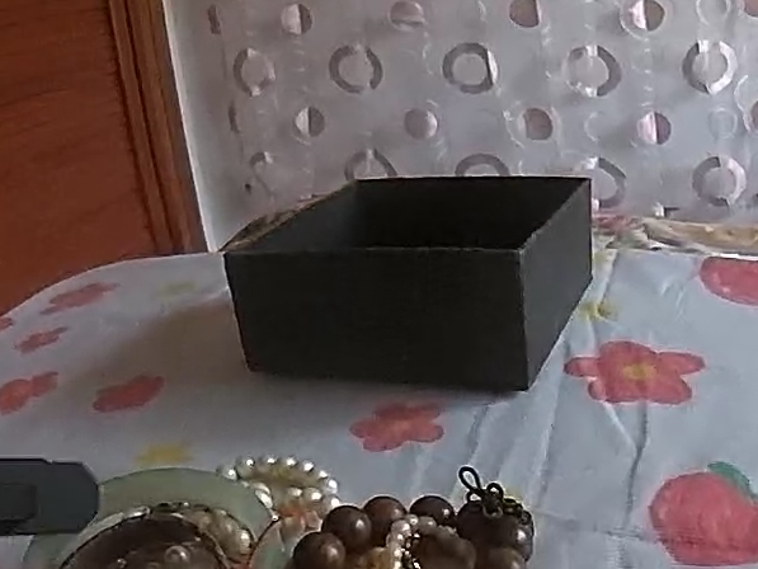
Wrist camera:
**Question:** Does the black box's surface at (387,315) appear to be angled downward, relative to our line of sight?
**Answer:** Yes

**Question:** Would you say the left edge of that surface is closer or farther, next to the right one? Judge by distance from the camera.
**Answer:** Farther

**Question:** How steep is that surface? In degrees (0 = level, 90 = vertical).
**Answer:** 89°

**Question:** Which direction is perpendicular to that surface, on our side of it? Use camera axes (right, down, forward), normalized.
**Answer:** x=-0.42, y=0.36, z=-0.83

